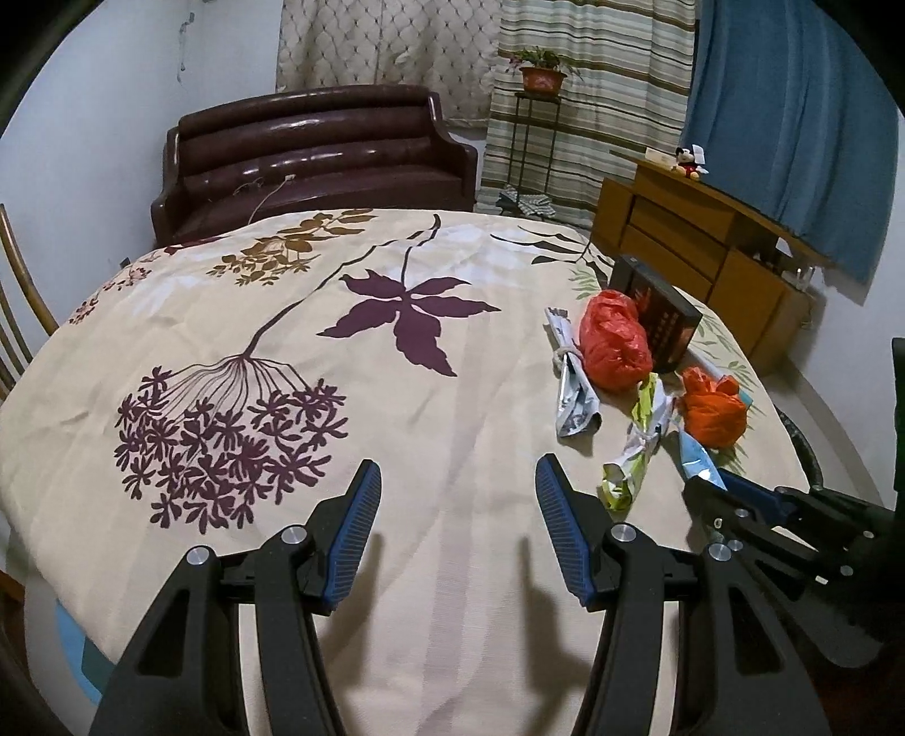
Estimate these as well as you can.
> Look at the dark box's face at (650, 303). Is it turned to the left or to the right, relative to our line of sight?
Left.
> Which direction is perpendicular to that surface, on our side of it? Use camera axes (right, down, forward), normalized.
[-0.98, 0.09, -0.20]
